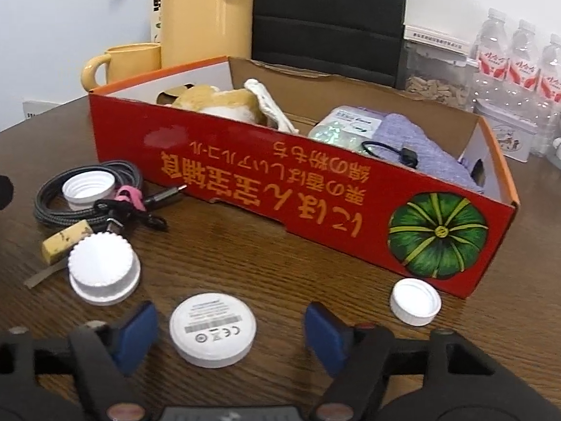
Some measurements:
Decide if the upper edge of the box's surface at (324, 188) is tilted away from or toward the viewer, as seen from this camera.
Toward

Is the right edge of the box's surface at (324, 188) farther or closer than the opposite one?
Closer

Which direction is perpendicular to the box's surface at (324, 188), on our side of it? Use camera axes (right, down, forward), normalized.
(-0.43, 0.49, -0.76)

